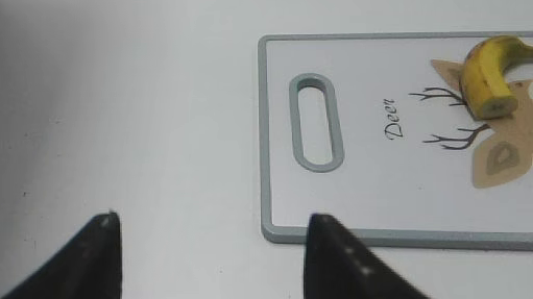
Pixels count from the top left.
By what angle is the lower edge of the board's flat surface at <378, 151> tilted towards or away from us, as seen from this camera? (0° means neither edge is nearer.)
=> 38° towards
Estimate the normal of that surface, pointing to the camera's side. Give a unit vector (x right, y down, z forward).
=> (0.02, -0.61, -0.79)
